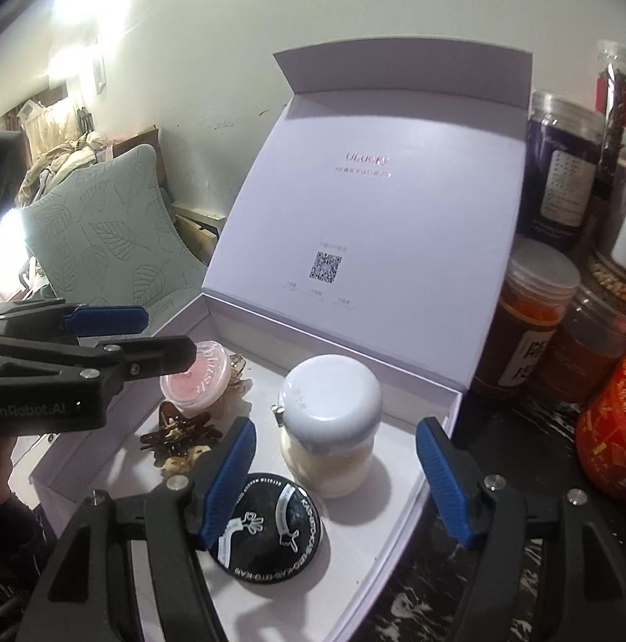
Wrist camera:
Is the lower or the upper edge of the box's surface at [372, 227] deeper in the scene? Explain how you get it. Normal (right, down, forward): [-0.44, -0.13, -0.89]
Result: upper
